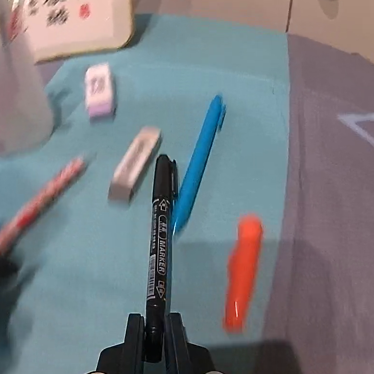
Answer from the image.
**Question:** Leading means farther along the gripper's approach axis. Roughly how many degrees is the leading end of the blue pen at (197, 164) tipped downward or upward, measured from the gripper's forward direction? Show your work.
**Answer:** Ends: upper (221, 95); lower (173, 232)
Axis, lower to upper (right, down, forward): x=0.27, y=-0.75, z=0.60
Fingers: x=-0.12, y=-0.06, z=0.99
Result: 50 deg up

